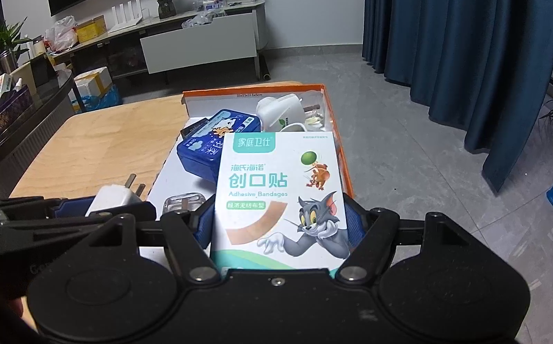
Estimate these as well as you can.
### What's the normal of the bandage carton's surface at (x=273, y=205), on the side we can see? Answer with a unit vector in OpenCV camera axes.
[-0.01, -0.53, -0.85]

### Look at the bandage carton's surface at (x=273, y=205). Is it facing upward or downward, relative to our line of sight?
upward

